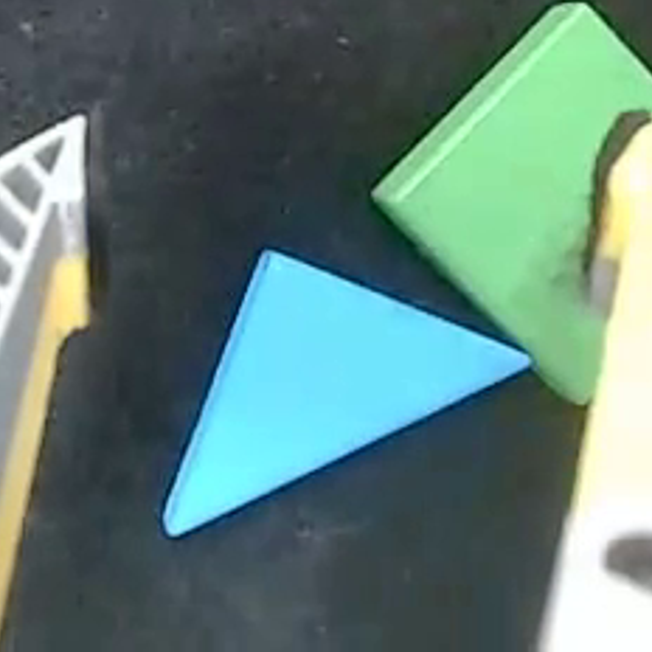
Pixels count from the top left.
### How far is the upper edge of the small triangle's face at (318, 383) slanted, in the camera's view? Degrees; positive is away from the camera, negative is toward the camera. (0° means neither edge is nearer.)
-17

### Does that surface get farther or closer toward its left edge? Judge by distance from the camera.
Closer

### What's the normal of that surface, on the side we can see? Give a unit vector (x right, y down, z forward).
[0.21, 0.26, -0.94]

